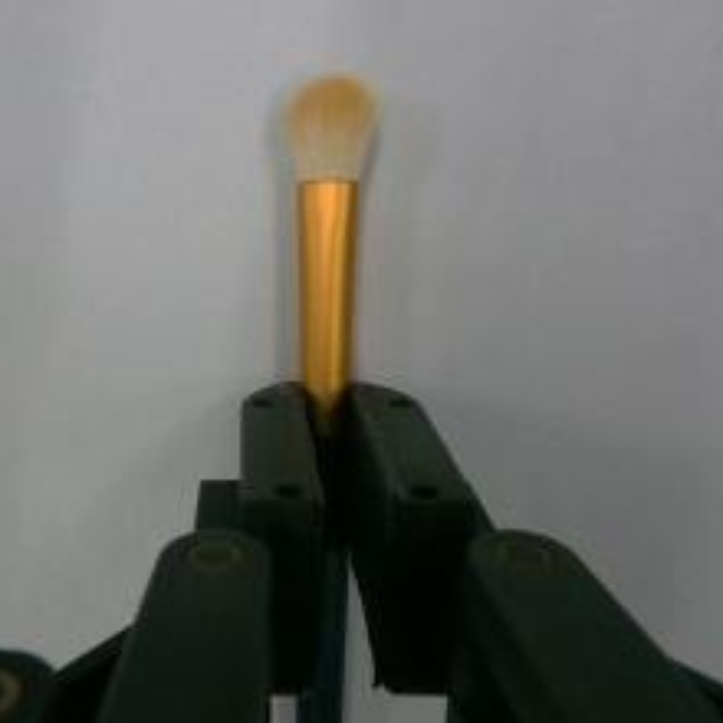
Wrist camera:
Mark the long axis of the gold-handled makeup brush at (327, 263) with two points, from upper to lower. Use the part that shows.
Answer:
(331, 77) and (322, 435)
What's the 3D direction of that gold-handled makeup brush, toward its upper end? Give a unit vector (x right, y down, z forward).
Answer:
x=0.03, y=-0.99, z=-0.14
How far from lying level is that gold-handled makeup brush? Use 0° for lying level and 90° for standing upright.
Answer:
3°
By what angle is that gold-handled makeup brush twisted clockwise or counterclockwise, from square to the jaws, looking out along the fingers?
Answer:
clockwise by 1°
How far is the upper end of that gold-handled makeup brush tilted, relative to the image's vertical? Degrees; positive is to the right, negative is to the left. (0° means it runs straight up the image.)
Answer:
1
